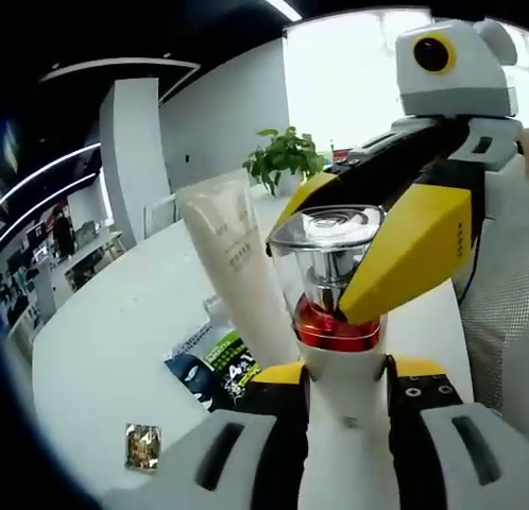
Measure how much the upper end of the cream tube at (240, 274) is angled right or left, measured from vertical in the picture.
21 degrees left.
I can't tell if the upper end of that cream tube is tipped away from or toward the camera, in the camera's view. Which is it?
Toward.
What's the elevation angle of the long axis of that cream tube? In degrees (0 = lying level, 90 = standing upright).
86 degrees.
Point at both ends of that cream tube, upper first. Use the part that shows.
(211, 177) and (283, 365)
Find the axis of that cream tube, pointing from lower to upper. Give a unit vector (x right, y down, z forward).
x=-0.29, y=-0.89, z=-0.35
